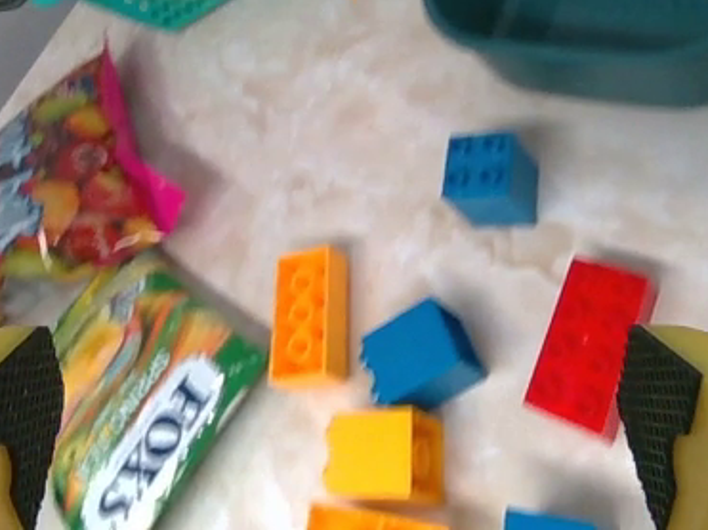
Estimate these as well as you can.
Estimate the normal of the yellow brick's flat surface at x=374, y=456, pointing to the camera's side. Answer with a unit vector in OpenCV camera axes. (-0.50, -0.33, -0.80)
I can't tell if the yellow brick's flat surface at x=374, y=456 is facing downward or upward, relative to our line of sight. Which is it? up
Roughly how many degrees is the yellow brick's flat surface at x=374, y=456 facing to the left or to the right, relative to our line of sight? left by 29 deg
